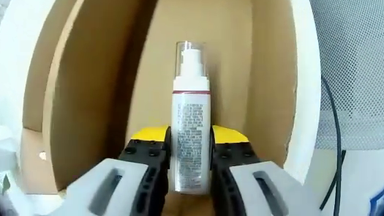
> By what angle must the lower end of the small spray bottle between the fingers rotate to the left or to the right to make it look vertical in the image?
turn it to the right by 1 degree
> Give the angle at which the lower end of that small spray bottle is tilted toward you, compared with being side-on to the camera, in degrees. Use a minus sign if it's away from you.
4
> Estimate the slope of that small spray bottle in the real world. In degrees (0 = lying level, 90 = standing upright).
9 degrees
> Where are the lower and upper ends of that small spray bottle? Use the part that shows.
(189, 193) and (191, 41)
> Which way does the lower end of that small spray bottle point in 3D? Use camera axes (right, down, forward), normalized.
(-0.01, 0.99, -0.12)
